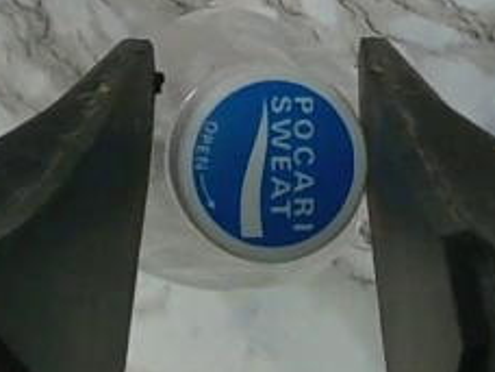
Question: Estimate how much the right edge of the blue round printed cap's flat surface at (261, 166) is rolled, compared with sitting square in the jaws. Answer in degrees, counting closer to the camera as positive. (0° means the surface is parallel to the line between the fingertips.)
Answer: -7

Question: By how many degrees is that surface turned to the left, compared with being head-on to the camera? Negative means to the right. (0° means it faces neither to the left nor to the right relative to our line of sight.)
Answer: -5

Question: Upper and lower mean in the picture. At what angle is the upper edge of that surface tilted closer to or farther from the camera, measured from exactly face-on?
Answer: closer by 6°

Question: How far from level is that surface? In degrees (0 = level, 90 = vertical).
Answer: 5°

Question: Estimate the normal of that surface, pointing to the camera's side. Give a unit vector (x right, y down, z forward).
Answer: [0.08, 0.12, -0.99]

